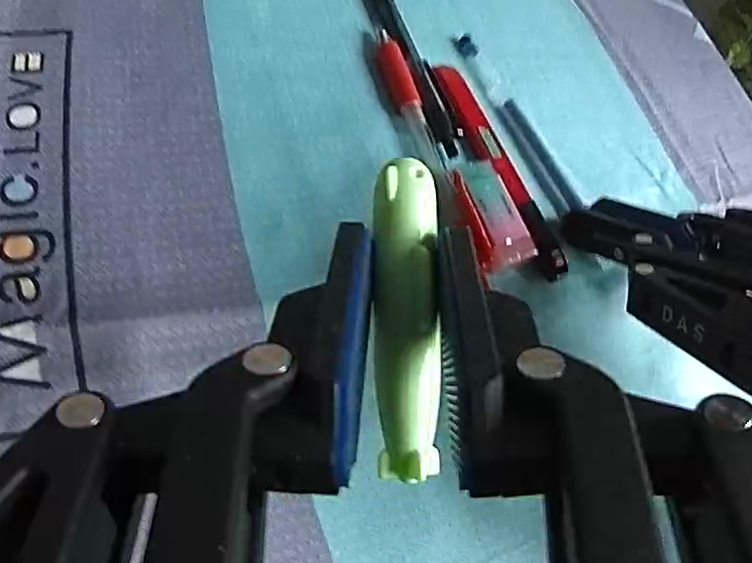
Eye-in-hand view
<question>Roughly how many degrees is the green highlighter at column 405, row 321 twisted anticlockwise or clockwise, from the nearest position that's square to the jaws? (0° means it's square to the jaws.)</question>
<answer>2 deg anticlockwise</answer>
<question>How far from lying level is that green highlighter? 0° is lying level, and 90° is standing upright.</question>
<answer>20 deg</answer>
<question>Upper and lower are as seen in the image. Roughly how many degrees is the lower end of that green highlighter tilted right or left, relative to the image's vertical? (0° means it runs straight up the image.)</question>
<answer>2 deg right</answer>
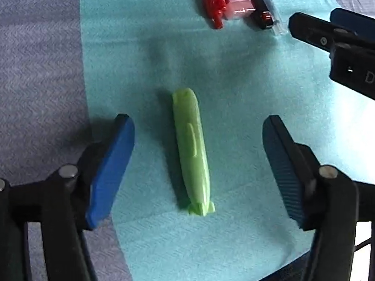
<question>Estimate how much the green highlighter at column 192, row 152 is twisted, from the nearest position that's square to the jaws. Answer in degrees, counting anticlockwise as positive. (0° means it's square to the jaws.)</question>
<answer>11</answer>
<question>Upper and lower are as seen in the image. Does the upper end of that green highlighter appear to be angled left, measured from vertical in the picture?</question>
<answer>yes</answer>
